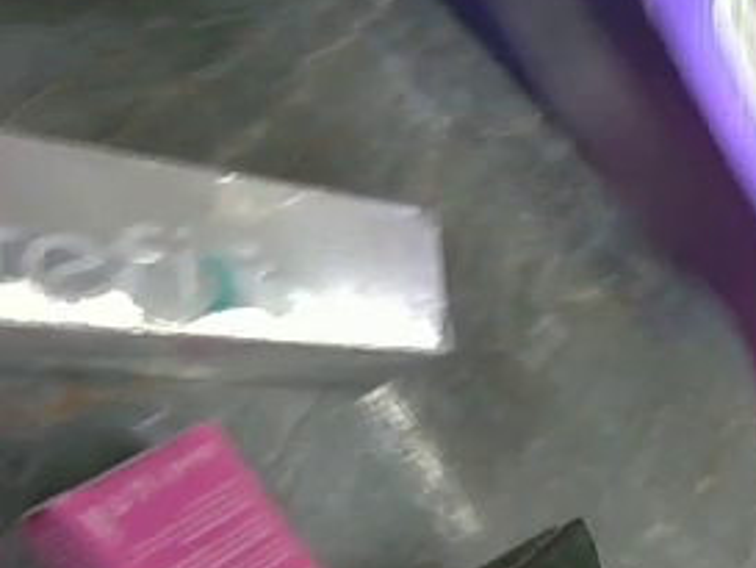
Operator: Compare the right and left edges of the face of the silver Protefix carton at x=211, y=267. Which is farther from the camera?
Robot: the right edge
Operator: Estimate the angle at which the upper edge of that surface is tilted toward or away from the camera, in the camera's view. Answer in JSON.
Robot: {"direction": "away", "degrees": 21}
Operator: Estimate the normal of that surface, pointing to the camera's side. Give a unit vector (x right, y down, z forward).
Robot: x=0.48, y=-0.32, z=-0.82
